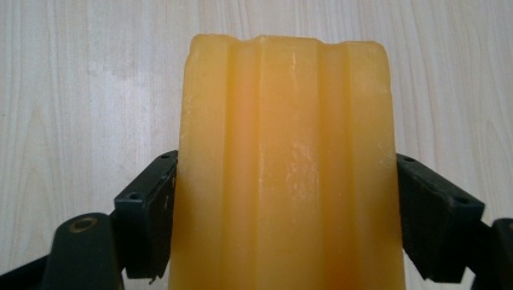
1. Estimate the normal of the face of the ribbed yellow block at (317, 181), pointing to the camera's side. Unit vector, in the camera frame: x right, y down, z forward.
x=0.07, y=-0.15, z=-0.99
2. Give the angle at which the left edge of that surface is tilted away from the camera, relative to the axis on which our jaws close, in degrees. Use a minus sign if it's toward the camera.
-4
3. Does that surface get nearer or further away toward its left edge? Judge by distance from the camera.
Nearer.
